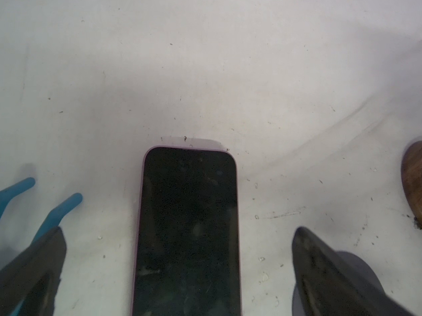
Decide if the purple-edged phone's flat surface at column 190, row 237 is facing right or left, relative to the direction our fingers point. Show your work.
Normal (right, down, forward): [0.30, -0.12, -0.95]
Fingers: [-0.11, -0.61, 0.79]
Result: Right.
